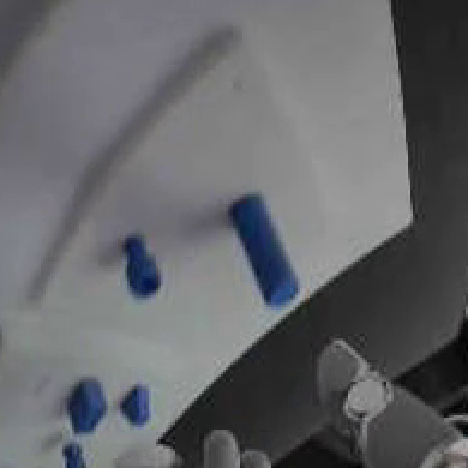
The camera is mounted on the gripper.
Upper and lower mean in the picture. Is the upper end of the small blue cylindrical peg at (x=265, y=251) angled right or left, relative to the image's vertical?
left
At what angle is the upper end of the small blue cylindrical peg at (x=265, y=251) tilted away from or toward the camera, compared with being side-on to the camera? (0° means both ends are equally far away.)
away by 37°
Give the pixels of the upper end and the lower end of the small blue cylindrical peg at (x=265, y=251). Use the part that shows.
(x=243, y=198) and (x=286, y=303)
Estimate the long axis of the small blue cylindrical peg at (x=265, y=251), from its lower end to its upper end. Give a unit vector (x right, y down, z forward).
x=-0.33, y=-0.68, z=0.65
